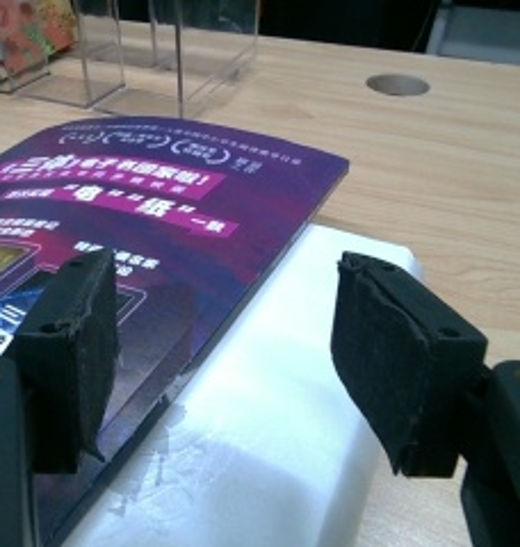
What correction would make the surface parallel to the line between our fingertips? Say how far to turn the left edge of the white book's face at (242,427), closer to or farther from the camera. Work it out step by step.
Normal (right, down, forward): (0.08, -0.74, -0.67)
Line between the fingertips: (0.99, 0.01, 0.15)
Result: Turn it closer to the camera by 2°
